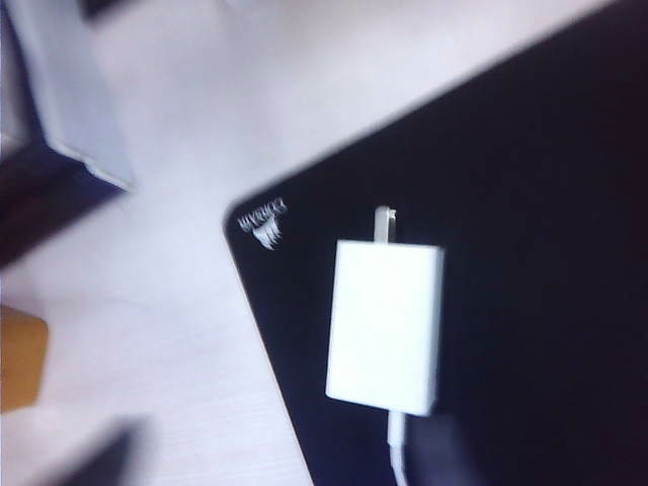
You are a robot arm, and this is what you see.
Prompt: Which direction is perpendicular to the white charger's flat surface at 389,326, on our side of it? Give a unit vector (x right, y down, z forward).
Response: x=-0.37, y=-0.08, z=-0.93

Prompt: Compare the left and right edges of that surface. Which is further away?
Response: the left edge

